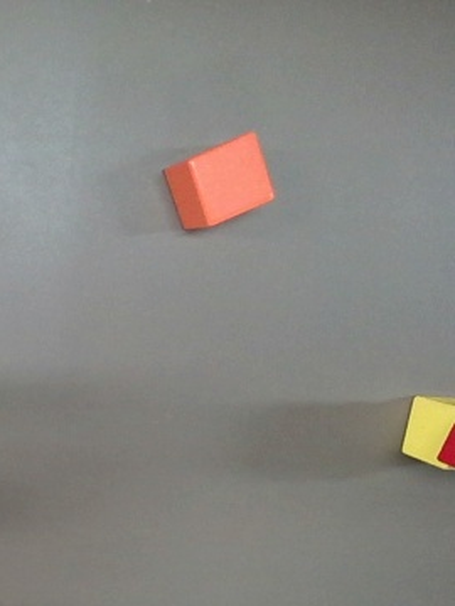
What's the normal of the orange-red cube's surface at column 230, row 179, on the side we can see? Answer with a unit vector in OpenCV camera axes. [0.40, 0.11, -0.91]
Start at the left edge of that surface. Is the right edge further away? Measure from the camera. yes
